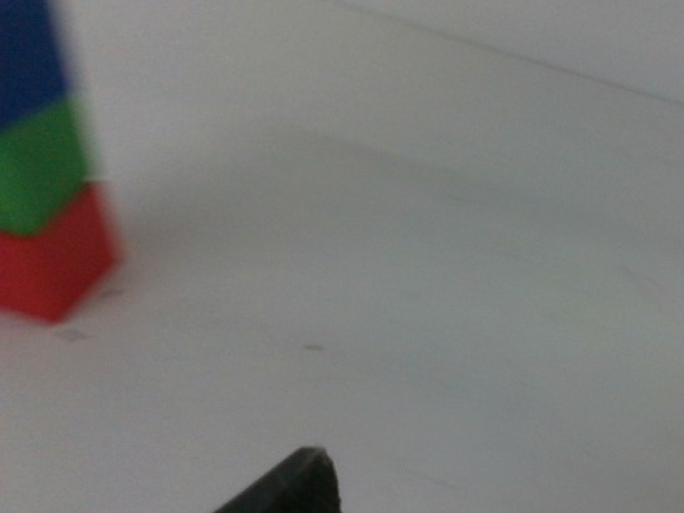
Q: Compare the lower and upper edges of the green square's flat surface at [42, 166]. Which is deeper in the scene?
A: lower
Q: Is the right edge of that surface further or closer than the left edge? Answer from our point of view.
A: further
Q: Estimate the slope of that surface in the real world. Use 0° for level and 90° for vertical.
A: 88 degrees
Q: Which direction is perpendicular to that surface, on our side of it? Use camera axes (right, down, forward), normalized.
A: [0.91, 0.25, -0.34]
